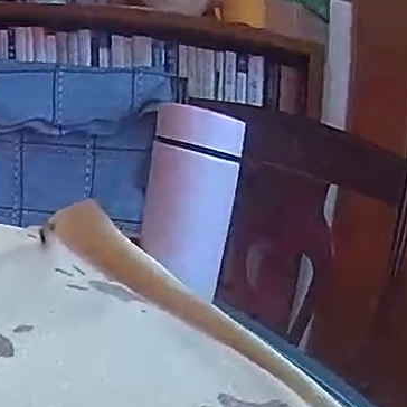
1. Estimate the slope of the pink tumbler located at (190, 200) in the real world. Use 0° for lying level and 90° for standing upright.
83°.
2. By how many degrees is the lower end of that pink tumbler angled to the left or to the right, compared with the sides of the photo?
2° left.
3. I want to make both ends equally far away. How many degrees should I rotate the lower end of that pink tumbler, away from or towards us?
Turn it 8° towards us.
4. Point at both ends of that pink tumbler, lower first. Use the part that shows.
(185, 296) and (190, 105)
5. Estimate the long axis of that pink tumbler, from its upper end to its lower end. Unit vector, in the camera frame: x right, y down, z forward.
[-0.11, 0.99, 0.13]
